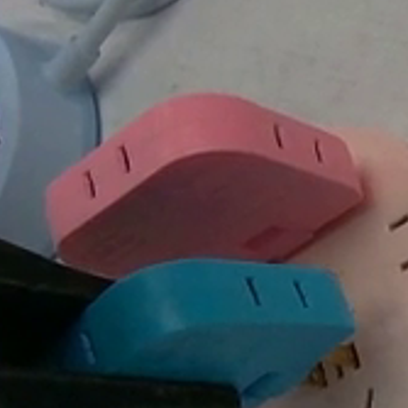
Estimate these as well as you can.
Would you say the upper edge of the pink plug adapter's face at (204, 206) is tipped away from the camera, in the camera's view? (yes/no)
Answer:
no
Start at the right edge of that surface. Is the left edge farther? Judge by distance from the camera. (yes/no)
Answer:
no
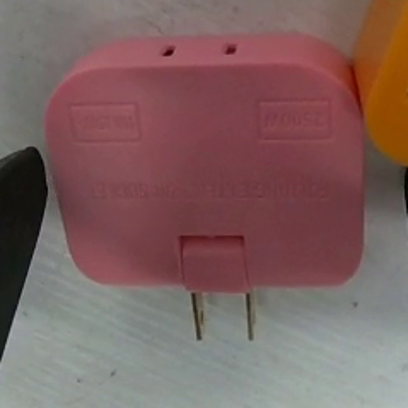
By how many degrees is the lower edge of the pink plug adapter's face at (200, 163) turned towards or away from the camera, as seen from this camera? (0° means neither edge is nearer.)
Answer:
away from the camera by 29 degrees
